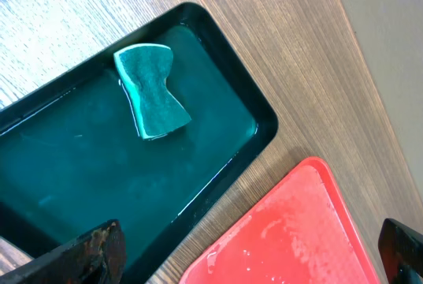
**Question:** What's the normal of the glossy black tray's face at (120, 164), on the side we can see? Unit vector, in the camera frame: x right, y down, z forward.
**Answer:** [0.42, -0.02, -0.91]

